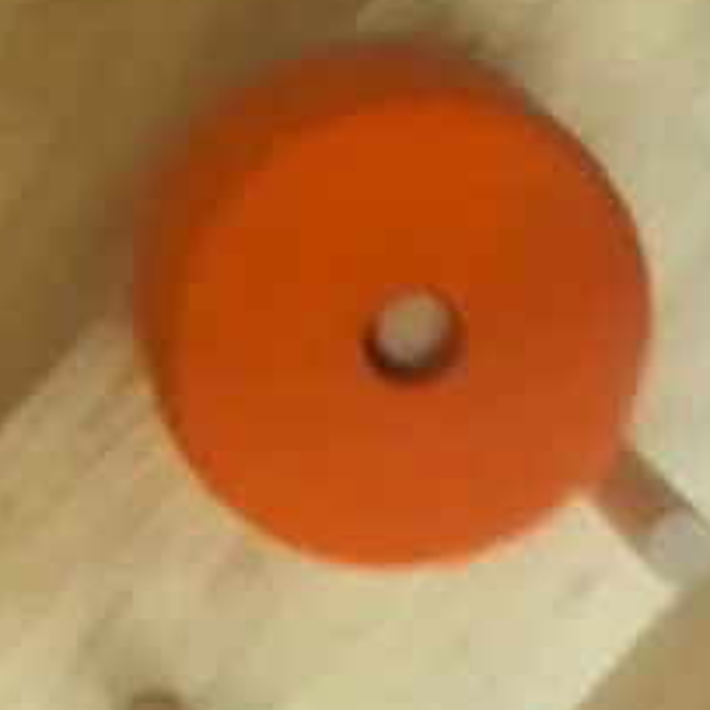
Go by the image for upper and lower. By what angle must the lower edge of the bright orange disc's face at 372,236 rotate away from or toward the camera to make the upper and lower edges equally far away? turn it toward the camera by 12 deg
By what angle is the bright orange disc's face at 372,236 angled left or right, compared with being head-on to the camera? right by 7 deg
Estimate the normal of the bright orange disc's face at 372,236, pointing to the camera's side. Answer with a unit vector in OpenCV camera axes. (0.11, 0.24, -0.96)
